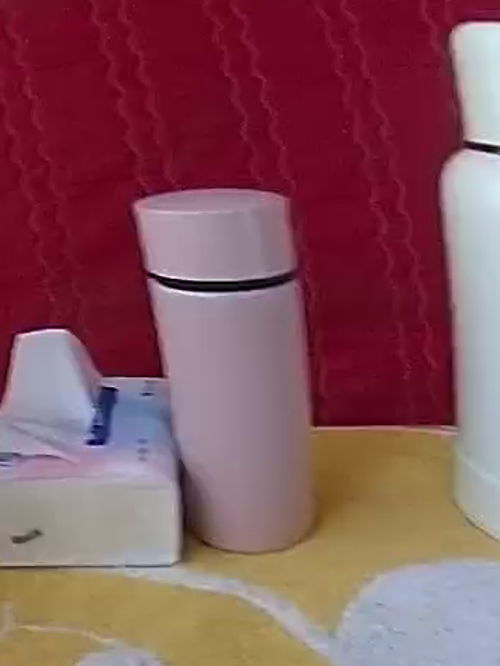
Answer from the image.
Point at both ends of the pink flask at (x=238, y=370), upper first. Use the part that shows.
(x=208, y=189) and (x=253, y=554)

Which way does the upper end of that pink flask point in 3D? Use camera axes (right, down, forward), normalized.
(-0.07, -0.95, -0.31)

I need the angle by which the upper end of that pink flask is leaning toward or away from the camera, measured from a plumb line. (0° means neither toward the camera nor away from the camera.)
4 deg toward

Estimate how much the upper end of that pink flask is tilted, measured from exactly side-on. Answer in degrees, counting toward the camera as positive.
22

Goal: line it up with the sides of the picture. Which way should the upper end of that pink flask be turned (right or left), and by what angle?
turn it 7 deg right

